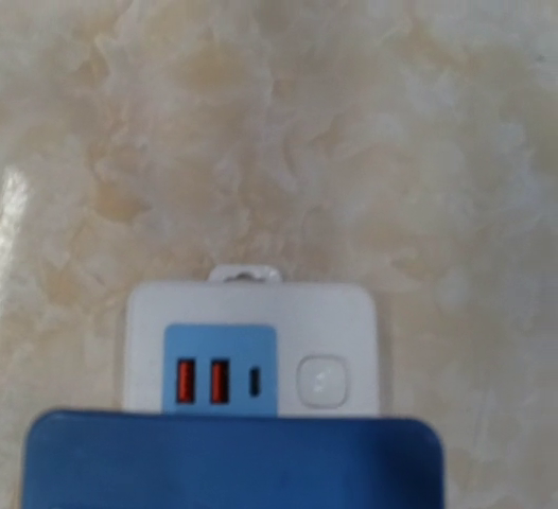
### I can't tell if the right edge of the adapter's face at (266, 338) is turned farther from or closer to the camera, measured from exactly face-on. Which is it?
Farther.

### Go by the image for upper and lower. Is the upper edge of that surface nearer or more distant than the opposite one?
More distant.

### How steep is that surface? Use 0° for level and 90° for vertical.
2°.

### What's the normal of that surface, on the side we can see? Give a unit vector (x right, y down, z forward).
[0.18, -0.31, -0.93]

